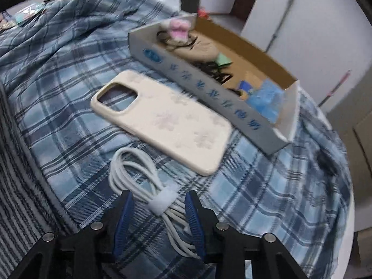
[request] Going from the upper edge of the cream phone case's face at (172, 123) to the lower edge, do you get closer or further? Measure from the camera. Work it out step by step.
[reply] Normal (right, down, forward): x=0.26, y=-0.47, z=-0.84
Result: Closer.
